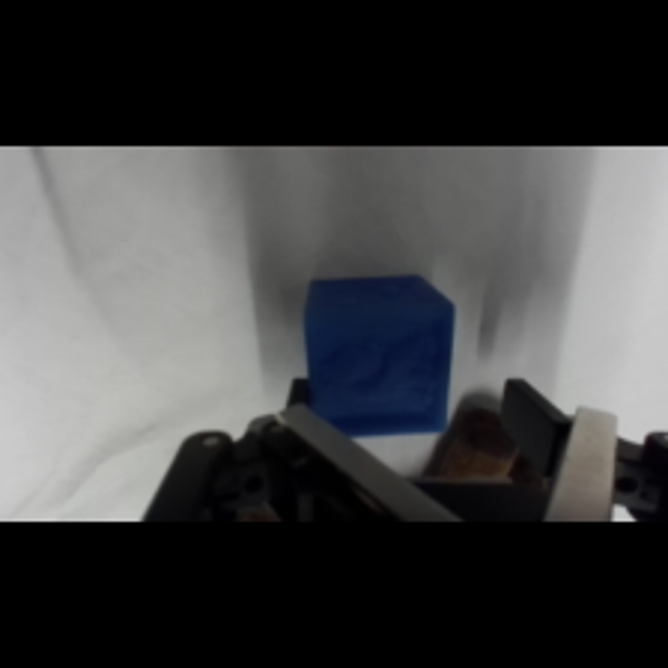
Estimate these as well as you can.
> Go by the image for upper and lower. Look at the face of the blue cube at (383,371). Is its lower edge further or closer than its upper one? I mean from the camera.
Further
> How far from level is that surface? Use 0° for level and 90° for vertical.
3°
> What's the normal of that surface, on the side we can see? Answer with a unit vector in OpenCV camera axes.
x=-0.02, y=0.27, z=-0.96
